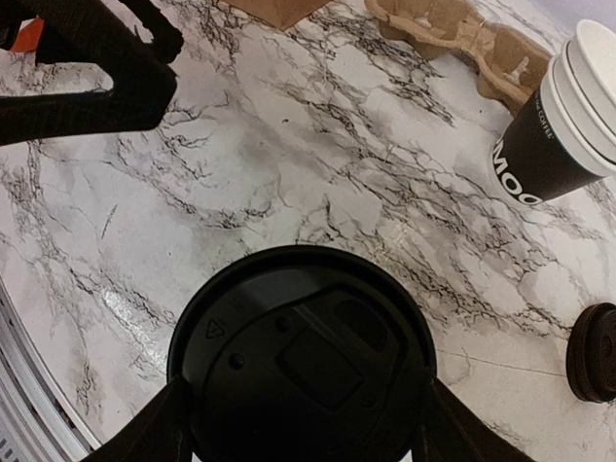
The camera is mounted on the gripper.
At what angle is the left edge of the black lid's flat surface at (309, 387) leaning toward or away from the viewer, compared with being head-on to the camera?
0 deg
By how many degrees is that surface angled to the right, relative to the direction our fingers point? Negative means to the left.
-3
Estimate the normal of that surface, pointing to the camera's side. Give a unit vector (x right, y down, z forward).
x=-0.01, y=-0.29, z=-0.96
